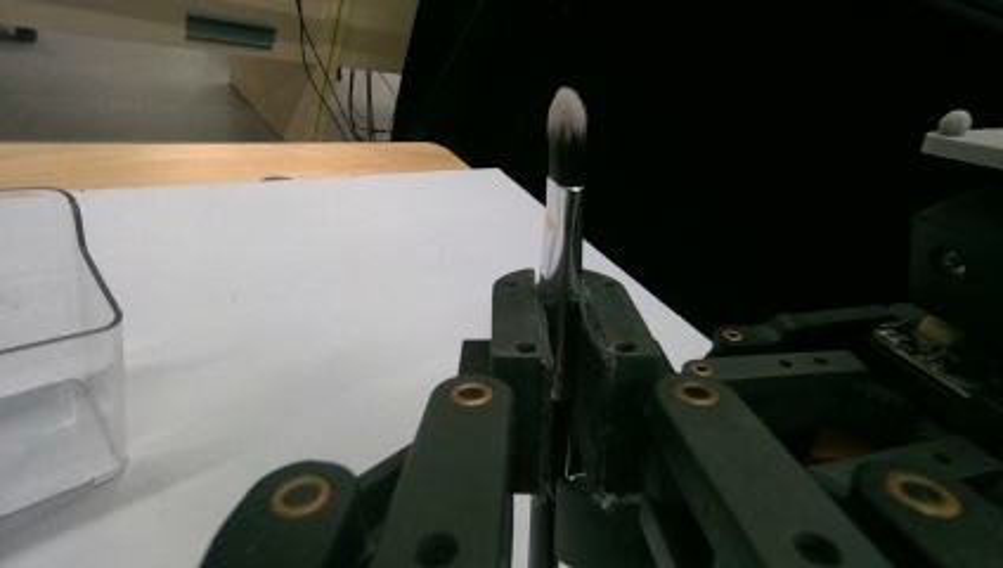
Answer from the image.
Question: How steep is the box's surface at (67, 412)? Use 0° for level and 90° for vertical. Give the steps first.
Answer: Normal (right, down, forward): (0.67, 0.63, -0.39)
Up: (0.37, -0.75, -0.54)
Result: 89 degrees

